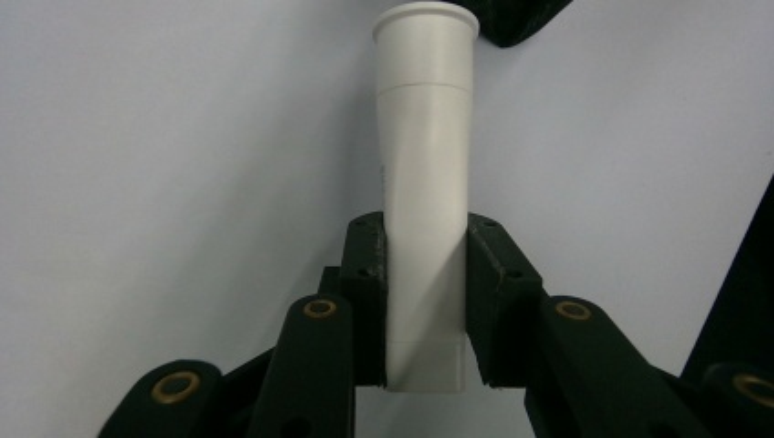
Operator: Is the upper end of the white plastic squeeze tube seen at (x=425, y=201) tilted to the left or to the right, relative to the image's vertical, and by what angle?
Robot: 0 degrees
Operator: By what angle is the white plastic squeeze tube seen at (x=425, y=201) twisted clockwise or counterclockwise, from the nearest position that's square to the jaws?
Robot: 0 degrees
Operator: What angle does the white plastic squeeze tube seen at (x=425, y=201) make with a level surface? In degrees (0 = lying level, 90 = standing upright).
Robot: 5 degrees
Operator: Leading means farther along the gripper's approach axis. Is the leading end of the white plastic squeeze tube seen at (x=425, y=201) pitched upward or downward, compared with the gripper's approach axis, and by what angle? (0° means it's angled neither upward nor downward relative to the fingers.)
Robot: upward by 74 degrees
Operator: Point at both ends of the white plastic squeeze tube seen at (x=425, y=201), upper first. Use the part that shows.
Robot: (x=426, y=2) and (x=425, y=392)
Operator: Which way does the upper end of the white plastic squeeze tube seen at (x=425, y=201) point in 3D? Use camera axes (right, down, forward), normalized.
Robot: (0.00, -1.00, -0.02)
